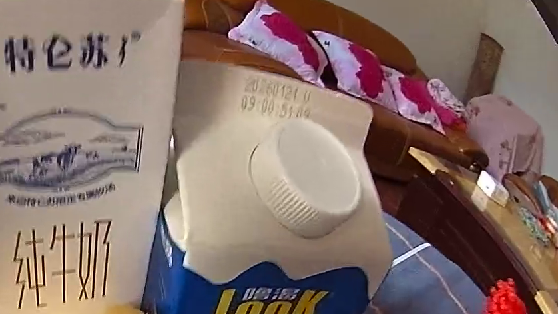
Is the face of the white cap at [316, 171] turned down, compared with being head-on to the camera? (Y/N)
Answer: N
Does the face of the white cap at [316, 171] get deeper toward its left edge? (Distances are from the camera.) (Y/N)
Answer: N
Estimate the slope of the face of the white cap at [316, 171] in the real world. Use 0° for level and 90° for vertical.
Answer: 30 degrees
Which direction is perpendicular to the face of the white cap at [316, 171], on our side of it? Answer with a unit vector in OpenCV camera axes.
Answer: x=0.42, y=-0.50, z=-0.76
